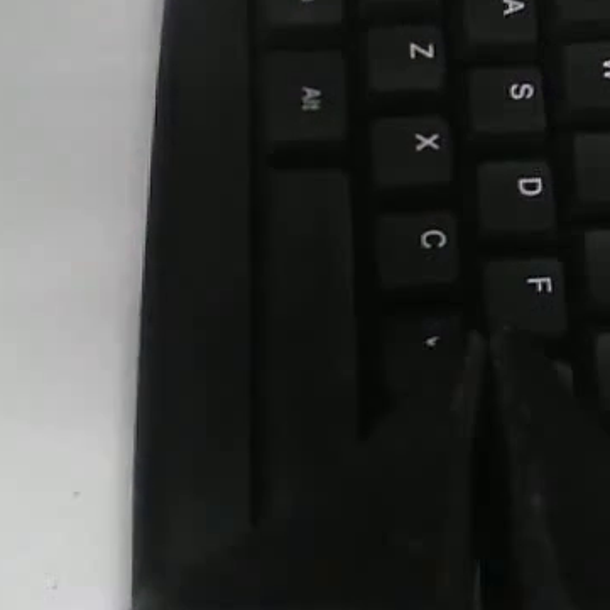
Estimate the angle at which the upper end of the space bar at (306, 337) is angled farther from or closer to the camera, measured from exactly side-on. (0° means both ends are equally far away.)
farther by 5°
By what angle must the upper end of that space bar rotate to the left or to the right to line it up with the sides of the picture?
0°
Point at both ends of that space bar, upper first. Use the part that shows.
(305, 170) and (306, 516)
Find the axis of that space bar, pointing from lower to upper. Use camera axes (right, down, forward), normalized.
[-0.02, -0.99, 0.13]
